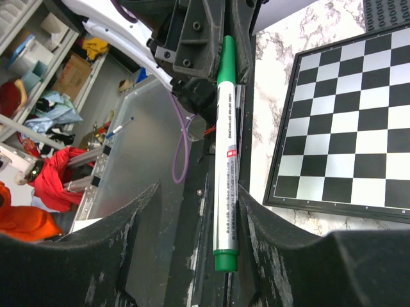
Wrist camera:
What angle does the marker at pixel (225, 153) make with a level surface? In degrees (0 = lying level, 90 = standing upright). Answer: 3 degrees
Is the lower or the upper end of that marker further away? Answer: the upper end
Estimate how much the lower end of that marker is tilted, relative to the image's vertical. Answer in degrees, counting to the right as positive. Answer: 0
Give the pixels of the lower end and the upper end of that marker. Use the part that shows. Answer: (224, 271) and (226, 36)
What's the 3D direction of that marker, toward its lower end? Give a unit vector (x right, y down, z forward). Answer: x=-0.05, y=0.88, z=-0.47
